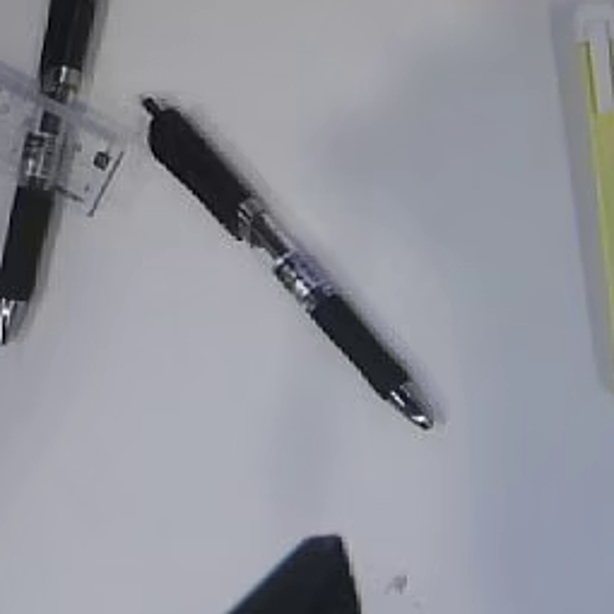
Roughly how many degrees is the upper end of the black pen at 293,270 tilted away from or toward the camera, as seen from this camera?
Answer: Away by 21 degrees
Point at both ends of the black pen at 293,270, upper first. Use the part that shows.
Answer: 143,101 and 430,426
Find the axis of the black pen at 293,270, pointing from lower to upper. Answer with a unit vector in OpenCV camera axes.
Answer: x=-0.61, y=-0.72, z=0.31
